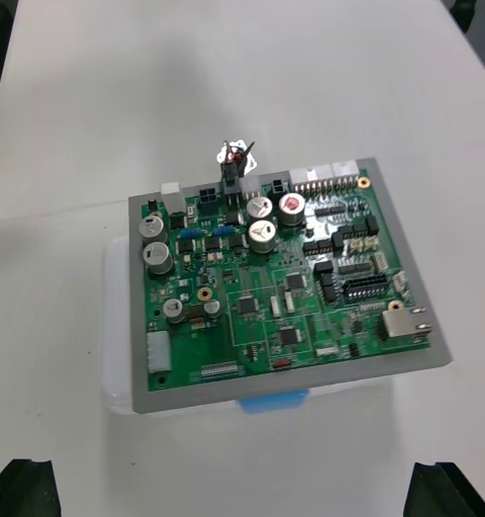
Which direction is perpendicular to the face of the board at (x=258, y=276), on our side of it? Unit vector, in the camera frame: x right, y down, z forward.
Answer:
(-0.08, -0.46, -0.88)
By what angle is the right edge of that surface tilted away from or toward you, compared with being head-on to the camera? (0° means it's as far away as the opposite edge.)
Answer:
3° toward
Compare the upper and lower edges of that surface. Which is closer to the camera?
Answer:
lower
